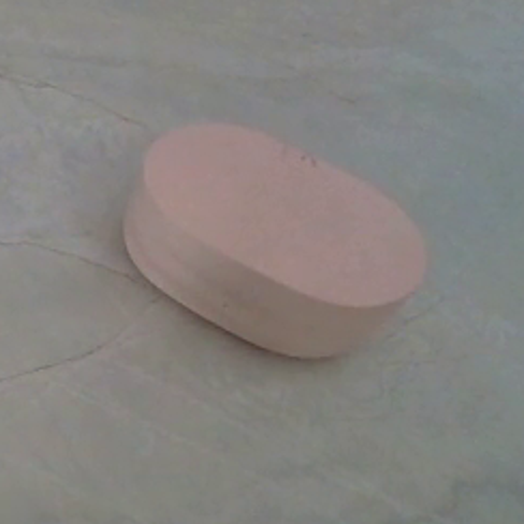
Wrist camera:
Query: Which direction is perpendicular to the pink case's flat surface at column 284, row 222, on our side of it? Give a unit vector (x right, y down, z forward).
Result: (0.37, -0.59, -0.72)
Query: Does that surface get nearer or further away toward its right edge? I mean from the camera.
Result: Further away.
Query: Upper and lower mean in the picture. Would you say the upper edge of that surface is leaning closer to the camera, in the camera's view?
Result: No.
